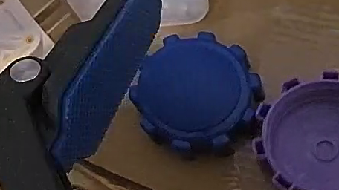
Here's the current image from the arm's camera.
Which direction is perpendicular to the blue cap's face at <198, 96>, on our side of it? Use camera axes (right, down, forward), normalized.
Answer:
[-0.23, -0.31, -0.92]
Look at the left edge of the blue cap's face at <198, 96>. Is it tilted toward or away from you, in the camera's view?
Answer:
away
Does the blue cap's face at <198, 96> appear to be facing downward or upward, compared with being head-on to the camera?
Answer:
up
